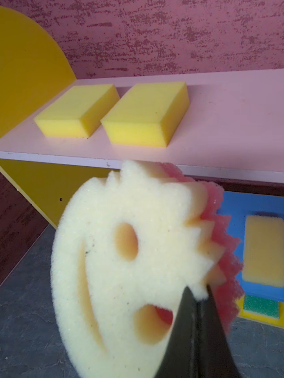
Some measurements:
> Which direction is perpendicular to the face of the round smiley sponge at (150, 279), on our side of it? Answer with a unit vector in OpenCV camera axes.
[-0.72, 0.04, -0.69]
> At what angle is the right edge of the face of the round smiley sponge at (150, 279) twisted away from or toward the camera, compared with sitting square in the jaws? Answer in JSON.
{"direction": "toward", "degrees": 34}
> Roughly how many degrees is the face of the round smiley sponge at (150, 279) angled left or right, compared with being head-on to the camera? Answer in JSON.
{"direction": "left", "degrees": 46}
